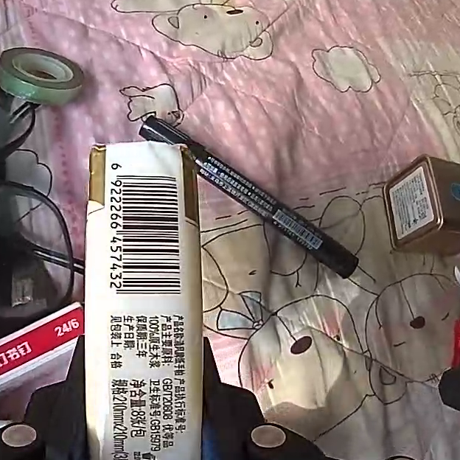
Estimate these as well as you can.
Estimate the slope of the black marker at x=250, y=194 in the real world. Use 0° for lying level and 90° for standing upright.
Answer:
1 deg
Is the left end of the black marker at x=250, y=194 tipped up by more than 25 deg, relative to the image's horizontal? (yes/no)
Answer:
Yes
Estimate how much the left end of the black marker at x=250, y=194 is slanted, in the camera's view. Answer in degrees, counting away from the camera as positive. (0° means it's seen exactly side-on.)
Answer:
-2
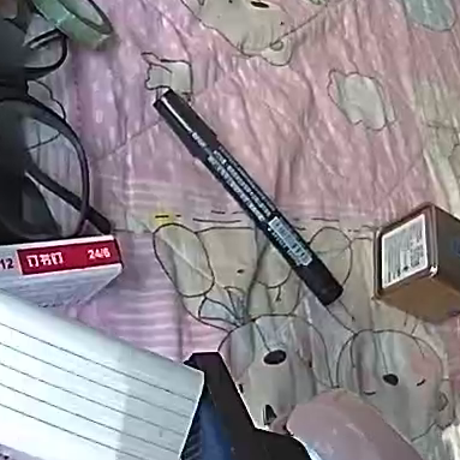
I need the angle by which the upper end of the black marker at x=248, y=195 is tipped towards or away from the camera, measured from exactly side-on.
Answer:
Towards by 5 deg
